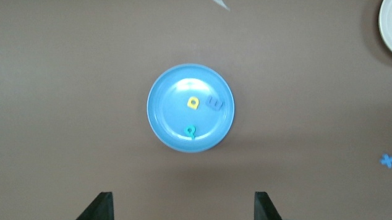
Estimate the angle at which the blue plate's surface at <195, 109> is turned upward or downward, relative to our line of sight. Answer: Down by 4 deg.
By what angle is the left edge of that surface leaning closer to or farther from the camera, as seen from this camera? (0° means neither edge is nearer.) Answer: Farther by 5 deg.
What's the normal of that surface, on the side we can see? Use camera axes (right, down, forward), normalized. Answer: (-0.09, 0.07, -0.99)
